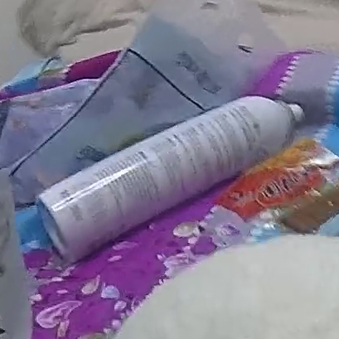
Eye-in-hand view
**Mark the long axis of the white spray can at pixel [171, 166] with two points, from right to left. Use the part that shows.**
[299, 106] and [48, 235]

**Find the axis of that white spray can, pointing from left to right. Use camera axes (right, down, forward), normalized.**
[0.82, -0.42, 0.38]

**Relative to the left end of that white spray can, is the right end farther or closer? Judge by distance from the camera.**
farther

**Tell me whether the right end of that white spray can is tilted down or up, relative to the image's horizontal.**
up

